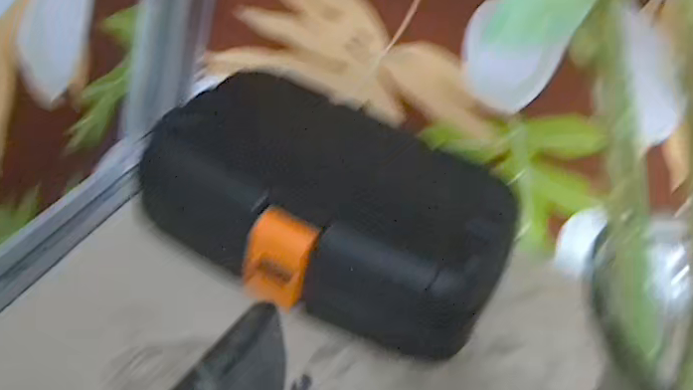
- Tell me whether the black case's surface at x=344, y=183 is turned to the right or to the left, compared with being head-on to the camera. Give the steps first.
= Normal (right, down, forward): (0.19, -0.78, -0.60)
Result: To the right
